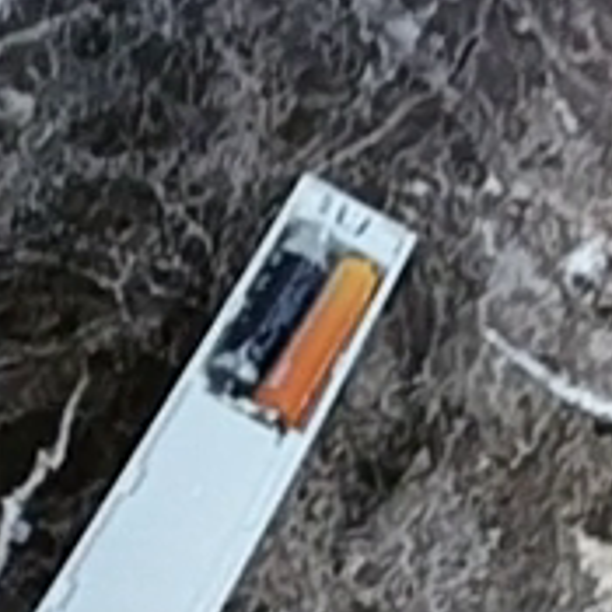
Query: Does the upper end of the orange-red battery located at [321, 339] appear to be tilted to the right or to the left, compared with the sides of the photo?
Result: to the right
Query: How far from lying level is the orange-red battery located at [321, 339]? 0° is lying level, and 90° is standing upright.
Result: 2 degrees
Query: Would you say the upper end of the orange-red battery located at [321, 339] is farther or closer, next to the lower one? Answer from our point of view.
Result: farther
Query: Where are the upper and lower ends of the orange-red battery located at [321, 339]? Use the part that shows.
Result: [369, 260] and [273, 418]
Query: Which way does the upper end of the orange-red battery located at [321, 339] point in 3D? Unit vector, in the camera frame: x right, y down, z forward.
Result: x=0.45, y=-0.71, z=0.55
